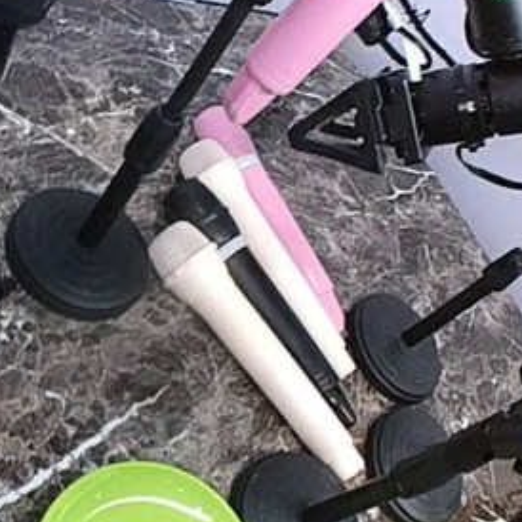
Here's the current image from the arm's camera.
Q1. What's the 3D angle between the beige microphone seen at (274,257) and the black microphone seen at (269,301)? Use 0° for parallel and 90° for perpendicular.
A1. 5°

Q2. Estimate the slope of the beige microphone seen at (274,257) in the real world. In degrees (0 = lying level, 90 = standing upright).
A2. 4°

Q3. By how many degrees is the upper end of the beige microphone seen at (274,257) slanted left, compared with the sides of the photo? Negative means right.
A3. 33

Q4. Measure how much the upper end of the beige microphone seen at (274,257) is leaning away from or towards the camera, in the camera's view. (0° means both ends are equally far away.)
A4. Away from the camera by 7°

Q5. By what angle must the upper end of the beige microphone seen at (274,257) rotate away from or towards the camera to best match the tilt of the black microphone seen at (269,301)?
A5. Turn it towards the camera by 4°

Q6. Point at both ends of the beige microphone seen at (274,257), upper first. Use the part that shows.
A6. (197,141) and (348,374)

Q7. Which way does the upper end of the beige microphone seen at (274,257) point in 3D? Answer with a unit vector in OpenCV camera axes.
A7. (-0.54, -0.83, 0.12)

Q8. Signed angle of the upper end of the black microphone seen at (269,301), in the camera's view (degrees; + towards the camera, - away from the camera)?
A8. 0

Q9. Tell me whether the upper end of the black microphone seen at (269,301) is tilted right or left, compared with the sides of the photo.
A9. Left

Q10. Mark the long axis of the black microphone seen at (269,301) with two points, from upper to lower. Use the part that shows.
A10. (182,180) and (353,424)

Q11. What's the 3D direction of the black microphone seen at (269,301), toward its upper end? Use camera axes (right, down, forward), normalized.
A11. (-0.59, -0.81, 0.05)

